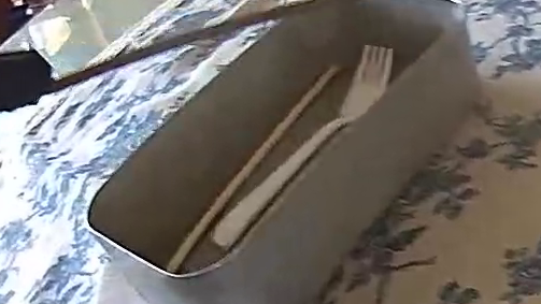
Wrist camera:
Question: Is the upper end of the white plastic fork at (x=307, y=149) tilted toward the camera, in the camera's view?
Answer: nope

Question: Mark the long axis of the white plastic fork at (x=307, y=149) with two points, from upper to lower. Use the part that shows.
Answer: (x=400, y=59) and (x=219, y=245)

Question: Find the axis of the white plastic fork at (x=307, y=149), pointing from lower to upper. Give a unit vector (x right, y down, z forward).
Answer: (0.66, -0.64, 0.39)

